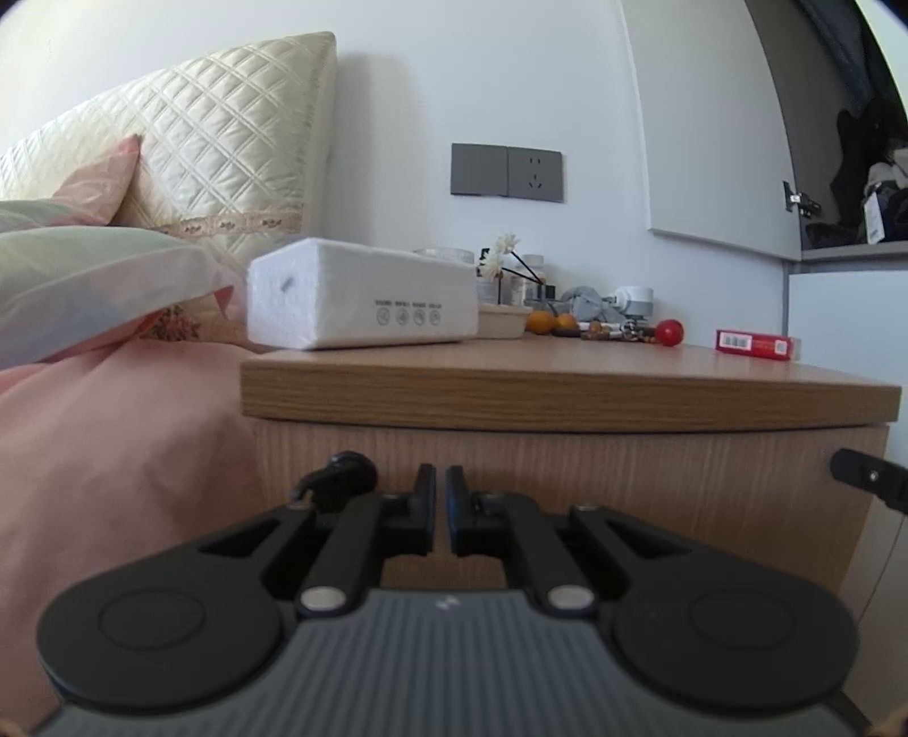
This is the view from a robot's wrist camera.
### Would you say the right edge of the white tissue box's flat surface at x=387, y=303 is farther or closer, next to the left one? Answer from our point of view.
Farther

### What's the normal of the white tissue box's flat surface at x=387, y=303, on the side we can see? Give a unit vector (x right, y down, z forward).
x=0.78, y=0.08, z=-0.62

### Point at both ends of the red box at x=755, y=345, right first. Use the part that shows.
x=794, y=351 and x=716, y=339

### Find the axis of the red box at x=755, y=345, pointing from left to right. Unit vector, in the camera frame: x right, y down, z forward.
x=0.50, y=0.14, z=-0.85

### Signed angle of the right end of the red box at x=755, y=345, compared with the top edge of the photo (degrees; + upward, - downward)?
-8

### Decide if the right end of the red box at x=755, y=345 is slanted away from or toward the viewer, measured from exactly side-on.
Toward

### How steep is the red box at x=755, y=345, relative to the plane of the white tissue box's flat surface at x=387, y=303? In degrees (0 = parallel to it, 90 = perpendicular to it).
69°

